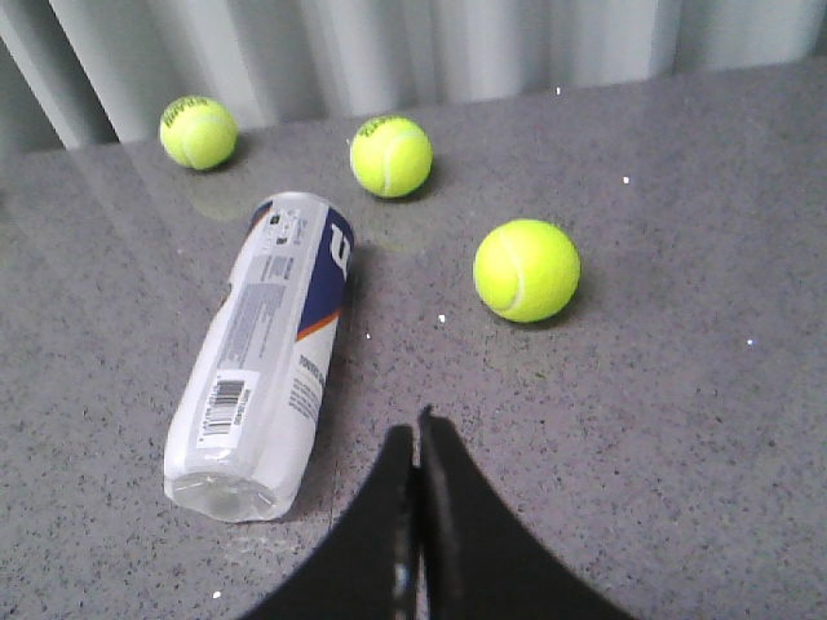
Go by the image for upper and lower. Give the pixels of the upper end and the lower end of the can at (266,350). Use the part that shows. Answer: (314,195) and (213,518)
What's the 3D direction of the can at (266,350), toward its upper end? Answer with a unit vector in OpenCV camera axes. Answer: x=0.09, y=-0.75, z=0.65
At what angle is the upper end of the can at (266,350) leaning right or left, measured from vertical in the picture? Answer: right by 17°
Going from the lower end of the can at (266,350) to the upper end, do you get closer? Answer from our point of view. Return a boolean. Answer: false
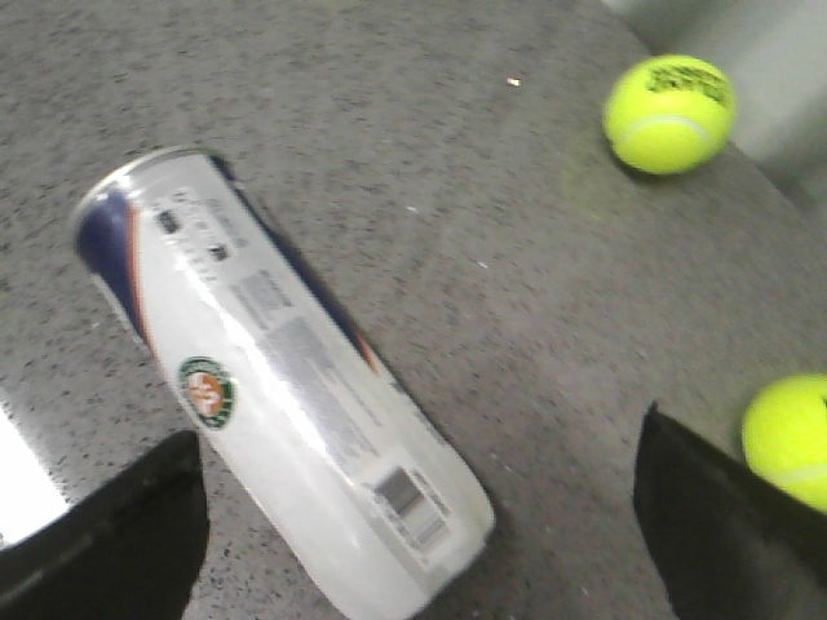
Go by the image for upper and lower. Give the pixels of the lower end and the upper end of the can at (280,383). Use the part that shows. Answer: (439,592) and (115,171)
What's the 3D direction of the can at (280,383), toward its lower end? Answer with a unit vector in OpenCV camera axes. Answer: x=0.63, y=0.77, z=-0.12
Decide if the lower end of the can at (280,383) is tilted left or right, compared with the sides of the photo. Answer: right
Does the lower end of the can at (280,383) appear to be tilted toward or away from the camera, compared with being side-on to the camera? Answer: toward
